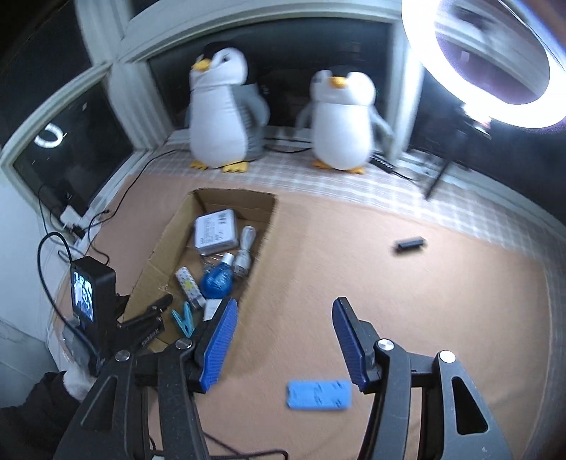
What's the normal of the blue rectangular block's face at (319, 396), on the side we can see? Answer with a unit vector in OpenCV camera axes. (-0.17, -0.57, -0.80)
